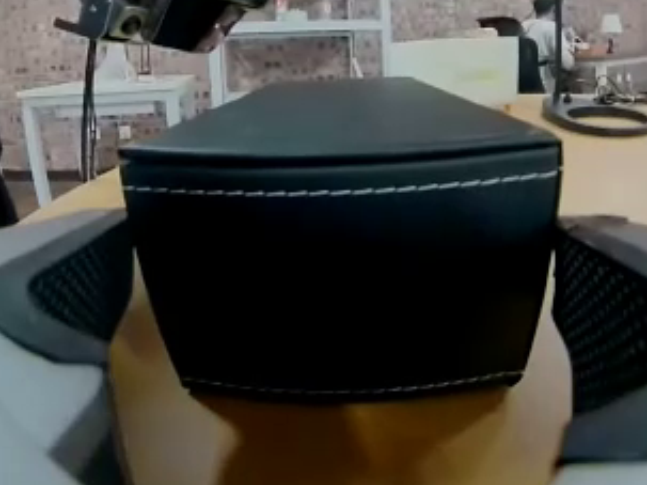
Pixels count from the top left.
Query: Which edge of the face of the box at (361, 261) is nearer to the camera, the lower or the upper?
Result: The upper edge
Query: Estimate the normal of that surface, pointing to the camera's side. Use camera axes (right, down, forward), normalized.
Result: [-0.07, 0.53, -0.85]
